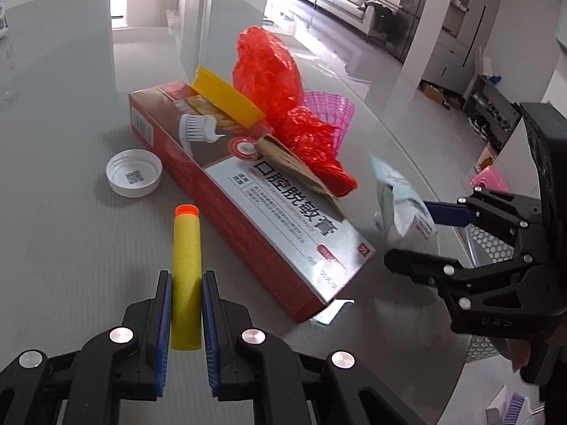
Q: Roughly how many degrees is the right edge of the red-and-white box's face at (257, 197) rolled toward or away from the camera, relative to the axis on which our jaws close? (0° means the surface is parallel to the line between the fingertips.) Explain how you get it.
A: Normal (right, down, forward): x=0.29, y=-0.60, z=-0.75
Line between the fingertips: x=0.94, y=0.00, z=0.34
Result: Away from the camera by 1°.
